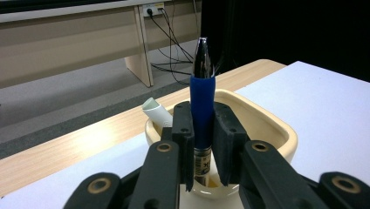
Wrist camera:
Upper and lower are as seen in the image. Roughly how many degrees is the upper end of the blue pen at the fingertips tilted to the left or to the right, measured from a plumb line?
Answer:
0 deg
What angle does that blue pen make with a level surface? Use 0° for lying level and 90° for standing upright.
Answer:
72 deg
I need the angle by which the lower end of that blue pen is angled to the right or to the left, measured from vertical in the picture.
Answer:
0 deg
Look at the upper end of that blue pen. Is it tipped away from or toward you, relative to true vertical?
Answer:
away from me
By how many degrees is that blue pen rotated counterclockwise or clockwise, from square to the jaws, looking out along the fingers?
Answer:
2 deg counterclockwise
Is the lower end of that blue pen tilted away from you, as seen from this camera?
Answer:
yes
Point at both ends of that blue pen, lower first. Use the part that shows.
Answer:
202,185 and 202,37
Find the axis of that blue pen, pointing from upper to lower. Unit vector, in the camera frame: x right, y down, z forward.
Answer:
[0.03, 0.95, 0.31]
